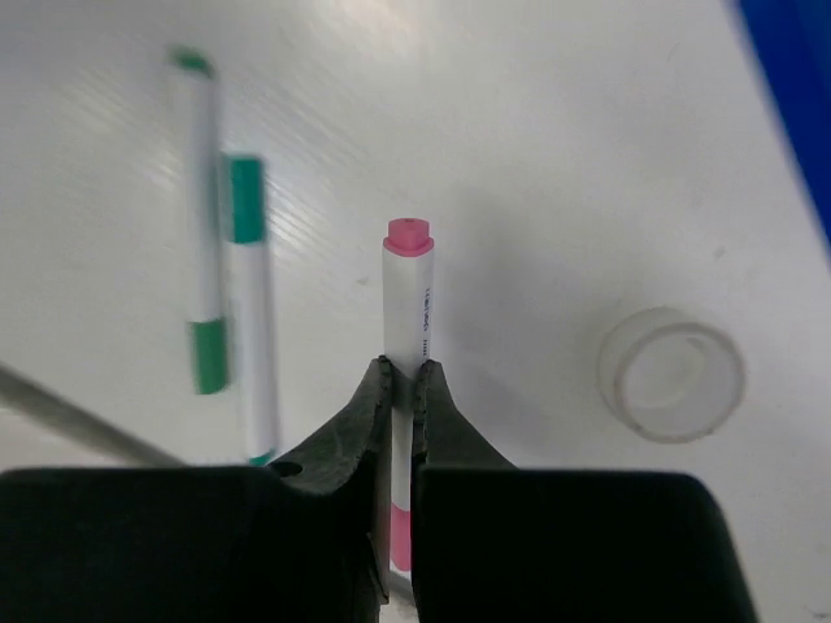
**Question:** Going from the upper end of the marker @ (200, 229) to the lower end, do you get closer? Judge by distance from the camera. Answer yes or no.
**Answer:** no

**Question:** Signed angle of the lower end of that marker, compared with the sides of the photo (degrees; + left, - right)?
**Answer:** -3

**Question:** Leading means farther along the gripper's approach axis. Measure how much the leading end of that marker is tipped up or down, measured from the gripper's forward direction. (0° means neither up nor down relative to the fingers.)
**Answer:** up by 57°

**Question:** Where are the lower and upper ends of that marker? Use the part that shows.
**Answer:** (209, 393) and (192, 49)

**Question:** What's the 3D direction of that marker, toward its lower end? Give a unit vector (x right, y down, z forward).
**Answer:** [-0.07, 0.95, 0.30]

